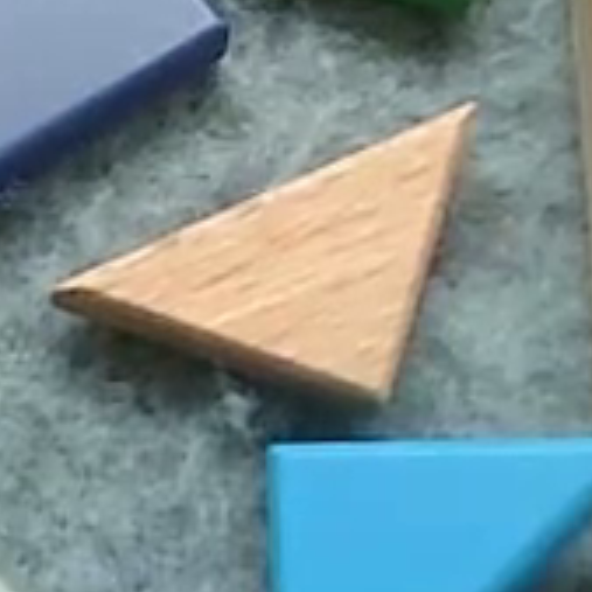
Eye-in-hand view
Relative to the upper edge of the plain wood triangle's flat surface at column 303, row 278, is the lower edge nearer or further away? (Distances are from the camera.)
nearer
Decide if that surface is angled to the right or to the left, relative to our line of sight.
to the right
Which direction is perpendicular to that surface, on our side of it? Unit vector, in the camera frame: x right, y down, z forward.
[0.13, -0.29, -0.95]
